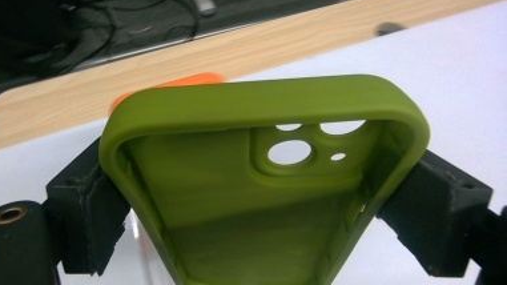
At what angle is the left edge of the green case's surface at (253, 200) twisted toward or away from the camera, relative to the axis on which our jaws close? 3° toward.
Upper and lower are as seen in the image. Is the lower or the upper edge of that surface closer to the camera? Upper.
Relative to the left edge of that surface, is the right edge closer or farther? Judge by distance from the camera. Farther.
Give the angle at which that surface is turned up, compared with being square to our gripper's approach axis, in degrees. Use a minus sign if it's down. -20
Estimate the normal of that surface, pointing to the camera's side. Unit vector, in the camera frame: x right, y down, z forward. (0.13, 0.67, -0.74)
